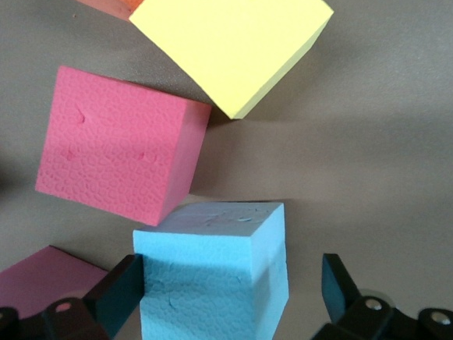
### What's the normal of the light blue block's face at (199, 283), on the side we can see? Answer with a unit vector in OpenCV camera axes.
[-0.32, 0.10, -0.94]

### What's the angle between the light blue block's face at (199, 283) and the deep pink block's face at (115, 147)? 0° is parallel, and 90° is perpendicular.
12°

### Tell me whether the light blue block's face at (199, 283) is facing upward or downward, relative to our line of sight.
Down

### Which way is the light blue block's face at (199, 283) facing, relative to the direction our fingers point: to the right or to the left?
Left

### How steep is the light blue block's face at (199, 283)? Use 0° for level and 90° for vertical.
12°

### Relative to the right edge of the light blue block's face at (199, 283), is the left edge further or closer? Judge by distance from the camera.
Further

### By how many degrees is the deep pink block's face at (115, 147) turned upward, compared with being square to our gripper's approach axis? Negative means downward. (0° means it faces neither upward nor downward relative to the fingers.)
-1

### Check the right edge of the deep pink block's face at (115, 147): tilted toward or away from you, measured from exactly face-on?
Toward

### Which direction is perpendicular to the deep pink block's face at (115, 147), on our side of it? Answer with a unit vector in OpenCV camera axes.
[-0.13, 0.15, -0.98]

